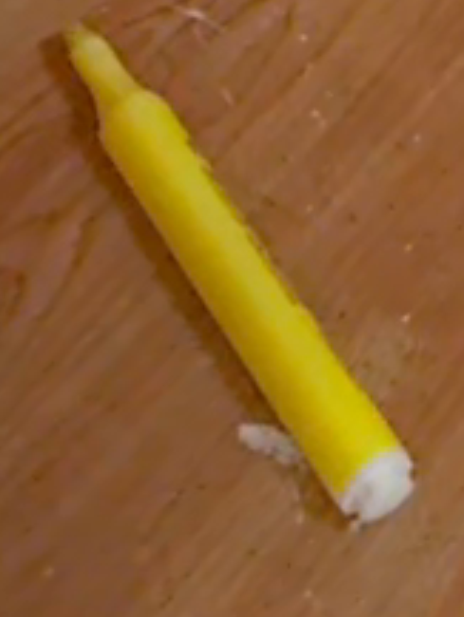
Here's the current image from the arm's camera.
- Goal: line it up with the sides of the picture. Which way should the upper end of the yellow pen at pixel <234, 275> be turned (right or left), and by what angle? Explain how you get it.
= Ends: upper <72, 30>; lower <391, 513>
Result: turn it 33° right
